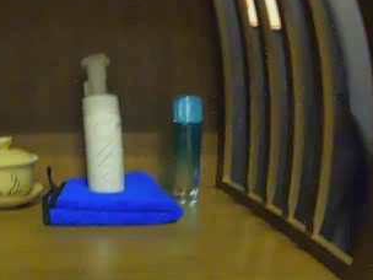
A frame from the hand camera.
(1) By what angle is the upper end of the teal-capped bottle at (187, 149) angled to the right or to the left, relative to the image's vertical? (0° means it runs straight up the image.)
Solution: 3° right
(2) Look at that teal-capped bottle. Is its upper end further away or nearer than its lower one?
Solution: Nearer
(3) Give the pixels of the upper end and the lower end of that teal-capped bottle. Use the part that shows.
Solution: (188, 94) and (182, 205)
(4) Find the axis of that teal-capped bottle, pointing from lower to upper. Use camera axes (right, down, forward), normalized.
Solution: x=0.07, y=-0.98, z=-0.19
